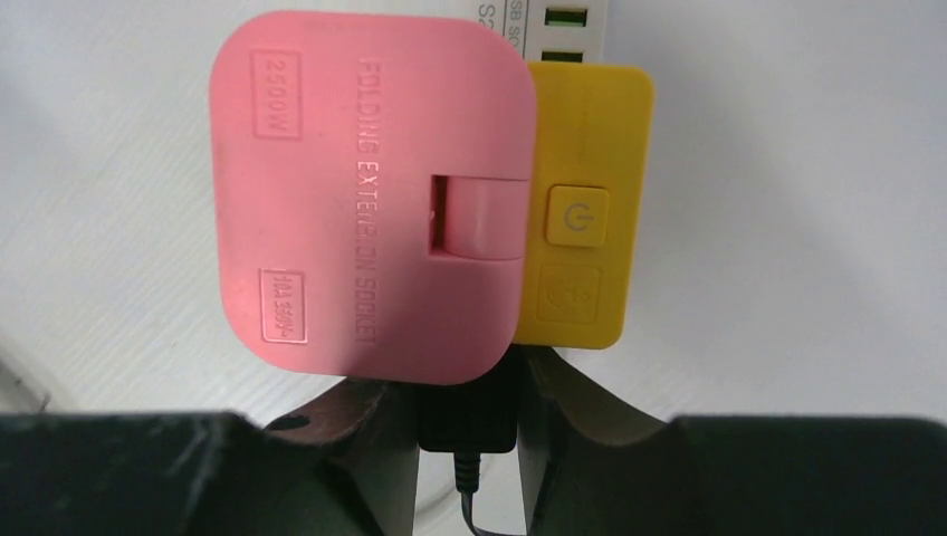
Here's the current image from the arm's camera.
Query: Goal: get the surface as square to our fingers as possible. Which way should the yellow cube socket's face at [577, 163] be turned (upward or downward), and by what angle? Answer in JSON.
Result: {"turn": "down", "degrees": 37}
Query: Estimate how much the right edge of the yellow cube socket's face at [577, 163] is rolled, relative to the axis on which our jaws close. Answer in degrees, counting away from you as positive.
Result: -2
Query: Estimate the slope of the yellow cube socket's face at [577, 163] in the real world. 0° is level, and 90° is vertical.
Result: 5 degrees
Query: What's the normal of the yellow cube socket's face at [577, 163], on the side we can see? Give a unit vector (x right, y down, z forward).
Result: (-0.03, 0.23, -0.97)
